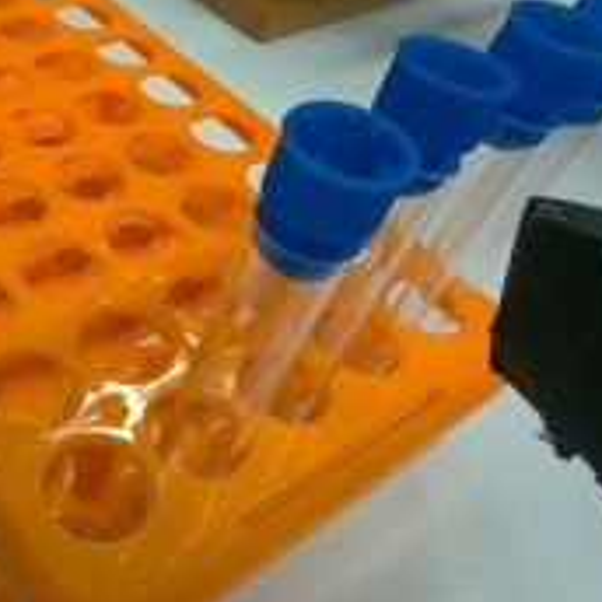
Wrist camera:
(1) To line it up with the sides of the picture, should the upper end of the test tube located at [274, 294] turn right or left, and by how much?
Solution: Turn it left by 27°.
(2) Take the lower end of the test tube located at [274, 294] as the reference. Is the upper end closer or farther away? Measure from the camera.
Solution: Closer.
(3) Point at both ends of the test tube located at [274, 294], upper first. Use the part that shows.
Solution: [365, 112] and [183, 473]
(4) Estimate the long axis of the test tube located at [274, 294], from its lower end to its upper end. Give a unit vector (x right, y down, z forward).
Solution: [0.33, -0.60, -0.73]
